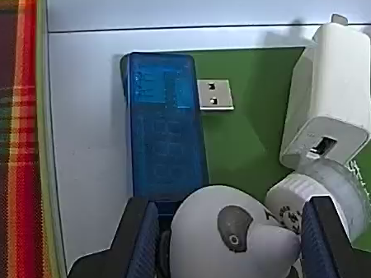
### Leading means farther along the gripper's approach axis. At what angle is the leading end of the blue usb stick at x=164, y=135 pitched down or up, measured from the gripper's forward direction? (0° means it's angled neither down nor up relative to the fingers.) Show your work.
Ends: upper x=160, y=50; lower x=170, y=220
Axis, lower to upper (right, down, forward): [-0.07, -0.87, 0.49]
Fingers: [0.06, -0.37, 0.93]
Result: 39° up.

